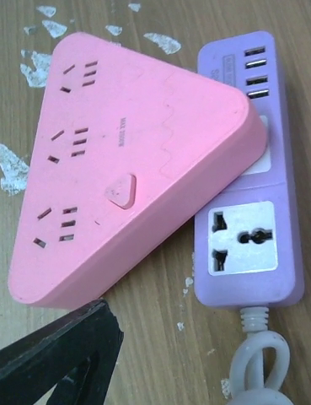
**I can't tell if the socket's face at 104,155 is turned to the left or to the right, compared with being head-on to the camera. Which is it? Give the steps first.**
Normal (right, down, forward): [-0.51, -0.30, -0.81]
Result: left

